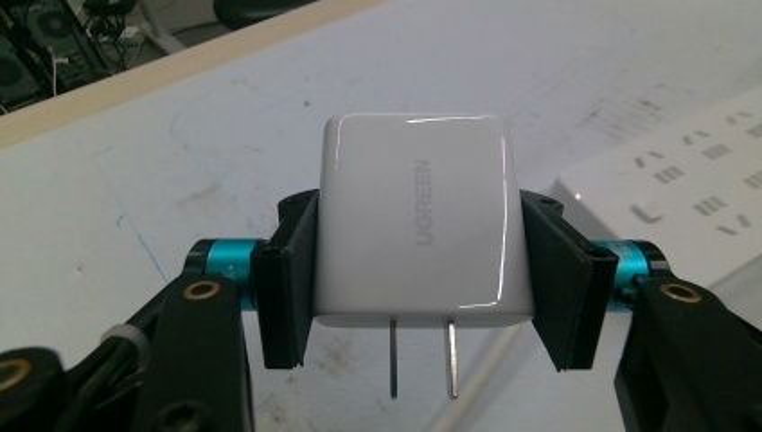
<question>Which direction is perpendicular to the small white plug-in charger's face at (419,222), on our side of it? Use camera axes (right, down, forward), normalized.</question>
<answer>x=-0.01, y=-0.38, z=-0.92</answer>
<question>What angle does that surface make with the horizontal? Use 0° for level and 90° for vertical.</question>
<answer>15°</answer>
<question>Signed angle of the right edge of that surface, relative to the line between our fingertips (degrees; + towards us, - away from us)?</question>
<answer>0</answer>
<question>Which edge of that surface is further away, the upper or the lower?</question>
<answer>upper</answer>
